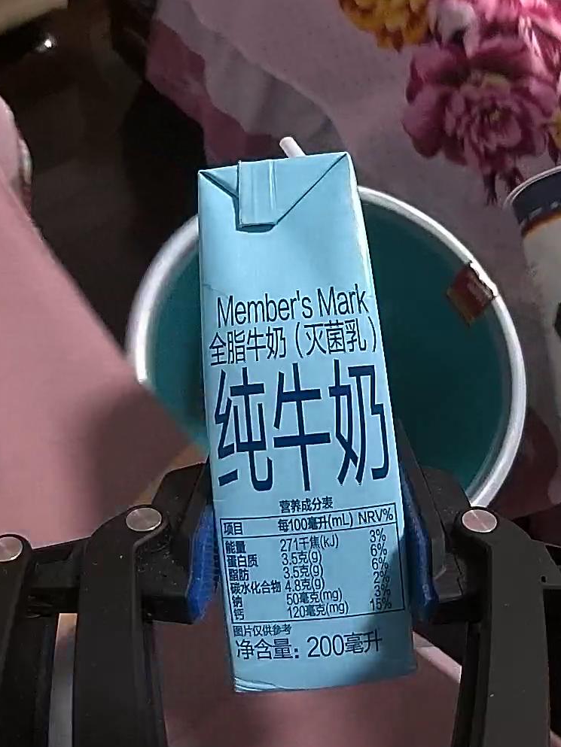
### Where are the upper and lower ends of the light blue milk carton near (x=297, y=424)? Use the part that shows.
(x=281, y=156) and (x=316, y=688)

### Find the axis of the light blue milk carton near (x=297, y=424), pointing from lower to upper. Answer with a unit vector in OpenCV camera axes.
(-0.05, -0.98, 0.18)

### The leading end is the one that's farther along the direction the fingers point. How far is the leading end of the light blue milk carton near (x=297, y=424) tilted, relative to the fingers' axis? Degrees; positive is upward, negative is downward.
58

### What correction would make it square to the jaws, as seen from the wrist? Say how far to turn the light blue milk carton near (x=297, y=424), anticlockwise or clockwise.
turn it clockwise by 5°

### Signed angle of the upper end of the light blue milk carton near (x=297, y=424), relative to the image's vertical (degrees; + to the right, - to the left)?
-4

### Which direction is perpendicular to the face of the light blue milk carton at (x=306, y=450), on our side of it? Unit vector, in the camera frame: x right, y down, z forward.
(-0.06, -0.18, -0.98)

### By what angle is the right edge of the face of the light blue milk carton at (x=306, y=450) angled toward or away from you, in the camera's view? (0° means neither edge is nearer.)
0°

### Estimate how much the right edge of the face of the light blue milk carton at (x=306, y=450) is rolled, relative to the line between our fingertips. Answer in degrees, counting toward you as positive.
1

